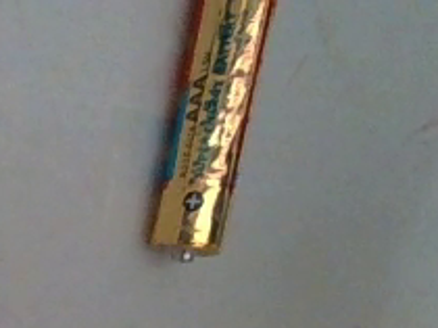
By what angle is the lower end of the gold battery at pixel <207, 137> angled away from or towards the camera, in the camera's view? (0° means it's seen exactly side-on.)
towards by 13 deg
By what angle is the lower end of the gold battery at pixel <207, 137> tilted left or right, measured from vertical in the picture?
left by 11 deg
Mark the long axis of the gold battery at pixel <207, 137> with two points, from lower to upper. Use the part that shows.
<183, 259> and <235, 0>
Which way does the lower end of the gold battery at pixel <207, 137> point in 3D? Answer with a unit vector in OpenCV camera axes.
x=-0.13, y=0.97, z=-0.19
